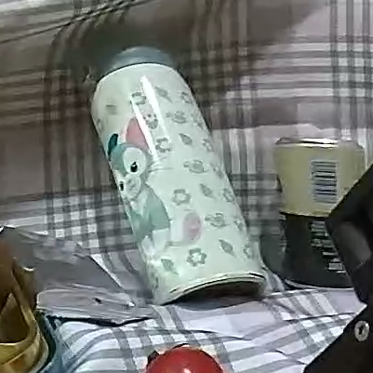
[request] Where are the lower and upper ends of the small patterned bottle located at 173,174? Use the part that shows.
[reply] 219,303 and 120,50
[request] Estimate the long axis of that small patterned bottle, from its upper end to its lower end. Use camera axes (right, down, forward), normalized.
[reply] (0.29, 0.86, -0.42)
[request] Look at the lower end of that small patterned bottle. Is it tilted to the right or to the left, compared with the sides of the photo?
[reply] To the right
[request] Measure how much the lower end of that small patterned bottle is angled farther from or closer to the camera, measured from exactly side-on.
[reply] Closer to the camera by 27 degrees
